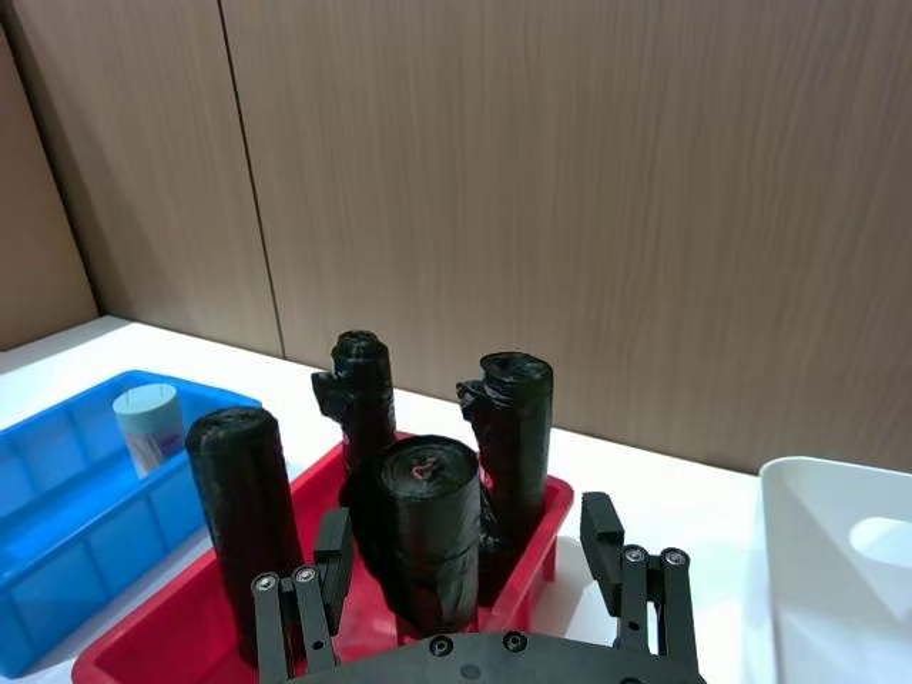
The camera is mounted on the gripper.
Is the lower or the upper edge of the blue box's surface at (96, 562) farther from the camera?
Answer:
The lower edge.
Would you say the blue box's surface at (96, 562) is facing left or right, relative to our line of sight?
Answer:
Right.
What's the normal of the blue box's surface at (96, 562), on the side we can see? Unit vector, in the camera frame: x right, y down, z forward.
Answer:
x=0.91, y=0.18, z=-0.37
